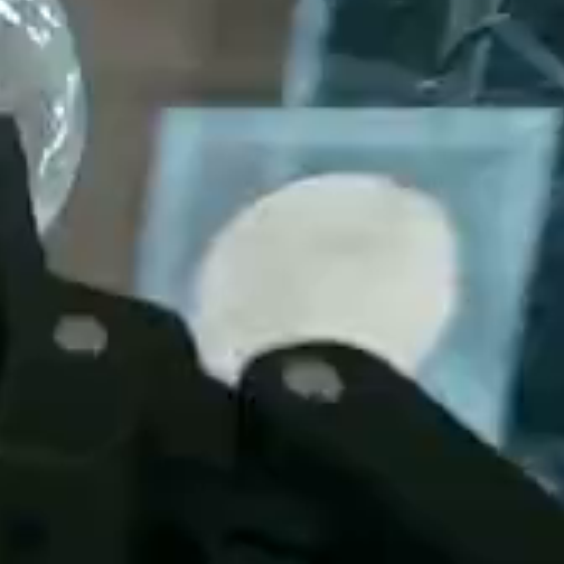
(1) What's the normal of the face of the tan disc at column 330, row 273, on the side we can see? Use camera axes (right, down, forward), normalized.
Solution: [0.32, 0.55, -0.77]
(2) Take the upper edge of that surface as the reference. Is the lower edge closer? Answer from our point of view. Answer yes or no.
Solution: no
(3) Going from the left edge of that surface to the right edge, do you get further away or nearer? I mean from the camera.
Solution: further away
